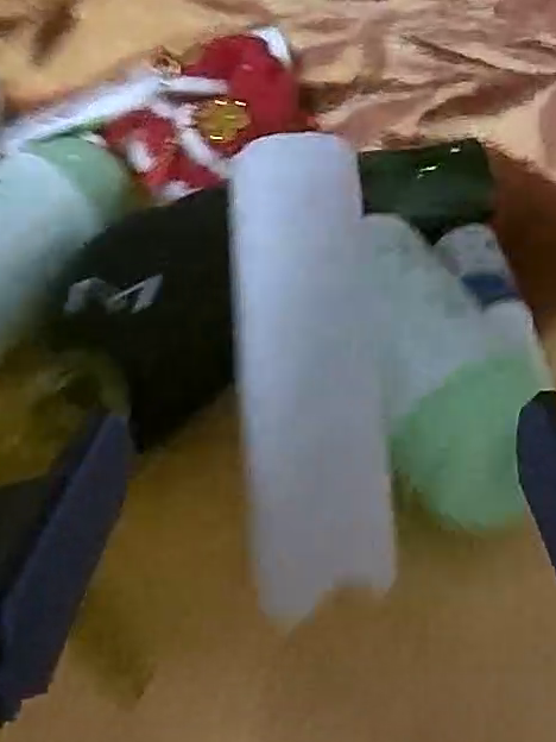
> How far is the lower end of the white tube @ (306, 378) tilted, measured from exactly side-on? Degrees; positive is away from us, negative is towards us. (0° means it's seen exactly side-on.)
-17
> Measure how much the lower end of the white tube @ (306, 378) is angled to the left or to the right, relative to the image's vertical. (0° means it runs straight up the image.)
4 deg to the right
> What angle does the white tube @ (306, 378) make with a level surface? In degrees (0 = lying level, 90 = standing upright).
13 deg
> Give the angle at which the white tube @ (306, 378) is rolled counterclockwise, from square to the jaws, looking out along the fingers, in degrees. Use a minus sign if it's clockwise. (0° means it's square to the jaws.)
6
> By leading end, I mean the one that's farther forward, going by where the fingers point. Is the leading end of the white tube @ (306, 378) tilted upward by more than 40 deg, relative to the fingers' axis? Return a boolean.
True
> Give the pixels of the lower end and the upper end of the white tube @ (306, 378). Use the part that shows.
(324, 621) and (289, 133)
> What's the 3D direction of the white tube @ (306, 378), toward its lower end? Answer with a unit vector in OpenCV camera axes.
x=0.05, y=0.96, z=-0.27
